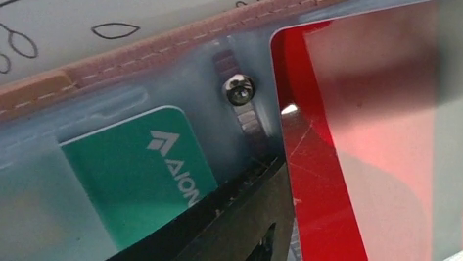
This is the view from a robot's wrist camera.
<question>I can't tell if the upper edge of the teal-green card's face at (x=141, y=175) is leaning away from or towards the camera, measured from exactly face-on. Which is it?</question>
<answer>towards</answer>
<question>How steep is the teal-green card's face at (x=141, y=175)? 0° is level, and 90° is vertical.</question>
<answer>2 degrees</answer>
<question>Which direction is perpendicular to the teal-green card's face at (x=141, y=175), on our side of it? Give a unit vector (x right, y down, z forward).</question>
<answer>x=0.14, y=0.52, z=-0.84</answer>
